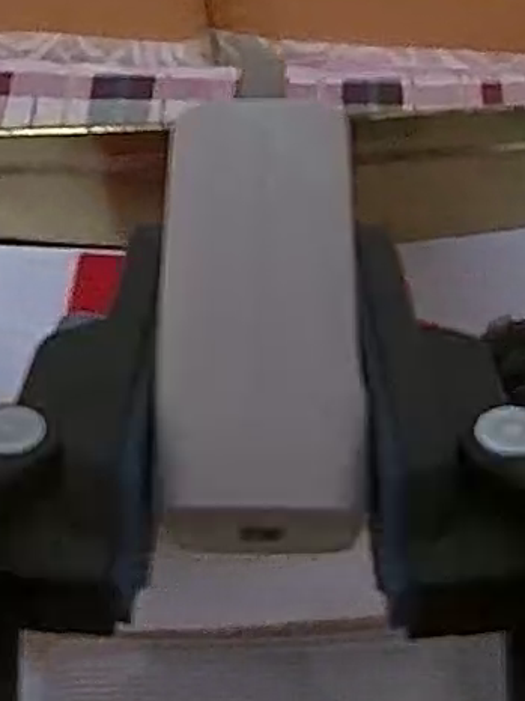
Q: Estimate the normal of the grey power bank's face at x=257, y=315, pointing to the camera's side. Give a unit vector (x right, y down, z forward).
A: (0.00, -0.33, -0.94)
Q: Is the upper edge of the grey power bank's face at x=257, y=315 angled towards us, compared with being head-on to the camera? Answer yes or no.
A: No
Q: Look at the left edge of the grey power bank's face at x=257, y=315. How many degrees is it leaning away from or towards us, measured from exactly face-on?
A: 0 degrees
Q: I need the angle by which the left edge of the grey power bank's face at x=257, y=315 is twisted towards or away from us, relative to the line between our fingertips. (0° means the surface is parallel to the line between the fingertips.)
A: Away by 1 degree
